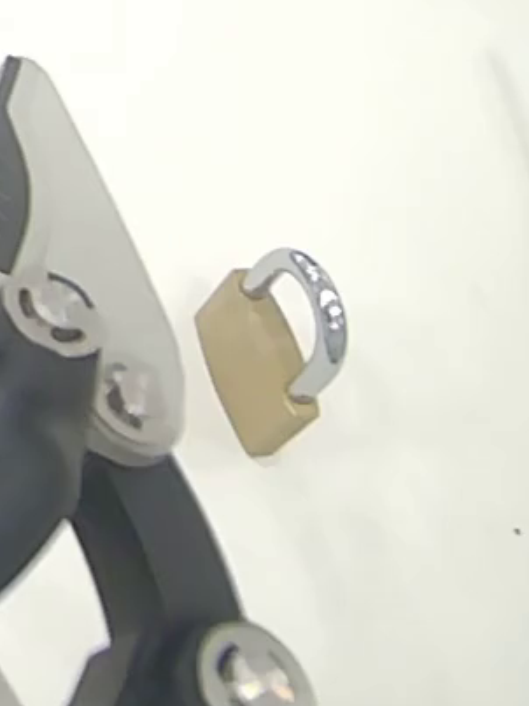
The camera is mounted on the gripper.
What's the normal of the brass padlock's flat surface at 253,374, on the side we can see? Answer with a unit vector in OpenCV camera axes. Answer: x=-0.79, y=0.16, z=-0.59
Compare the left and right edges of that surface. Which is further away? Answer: The left edge
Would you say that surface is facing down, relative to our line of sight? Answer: Yep
